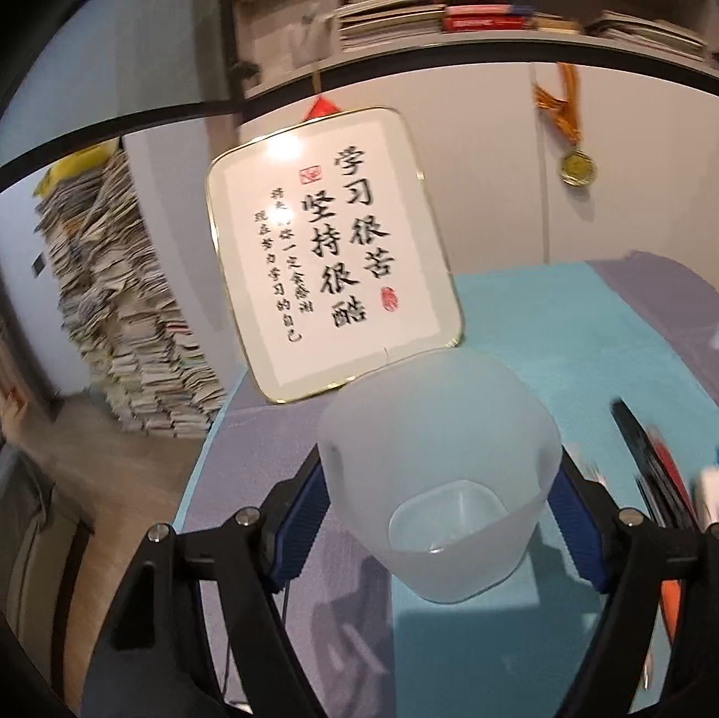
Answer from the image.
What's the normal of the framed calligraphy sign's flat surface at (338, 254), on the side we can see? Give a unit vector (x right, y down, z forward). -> (-0.01, 0.15, -0.99)
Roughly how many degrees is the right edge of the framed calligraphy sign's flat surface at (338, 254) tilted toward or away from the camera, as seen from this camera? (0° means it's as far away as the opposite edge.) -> 4° toward the camera.
